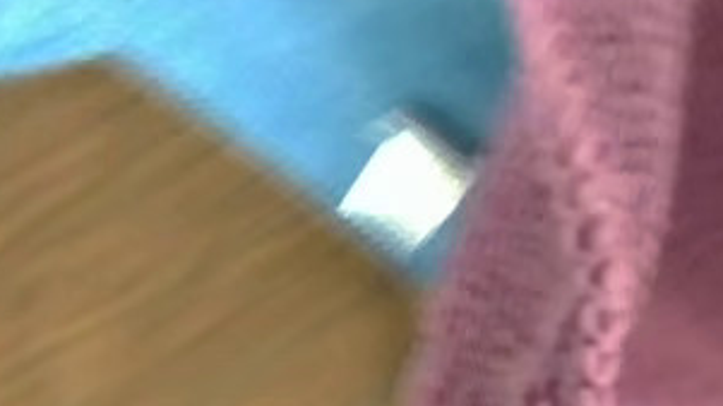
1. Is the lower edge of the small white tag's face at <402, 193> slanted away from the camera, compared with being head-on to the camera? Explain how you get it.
Normal (right, down, forward): x=-0.54, y=0.23, z=-0.81
Result: yes
